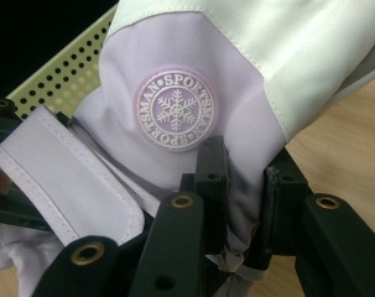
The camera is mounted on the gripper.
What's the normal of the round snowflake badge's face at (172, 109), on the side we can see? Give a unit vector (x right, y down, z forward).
(-0.09, 0.22, -0.97)

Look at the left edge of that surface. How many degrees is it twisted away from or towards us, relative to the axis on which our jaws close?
0 degrees

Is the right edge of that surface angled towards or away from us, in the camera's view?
towards us

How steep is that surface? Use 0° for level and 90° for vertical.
49 degrees

